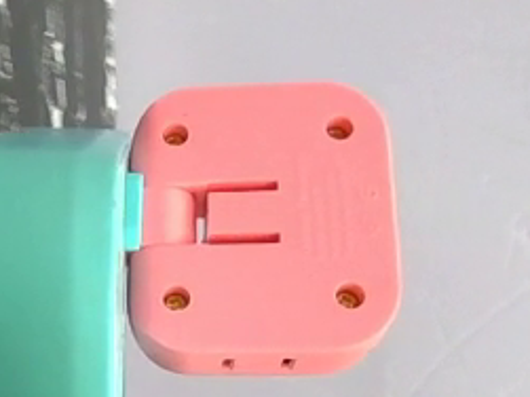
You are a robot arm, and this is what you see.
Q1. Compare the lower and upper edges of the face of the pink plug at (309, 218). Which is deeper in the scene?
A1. The upper edge.

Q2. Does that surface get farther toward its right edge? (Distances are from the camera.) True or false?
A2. True.

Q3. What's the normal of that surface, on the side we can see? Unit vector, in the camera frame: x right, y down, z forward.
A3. (0.10, -0.41, -0.90)

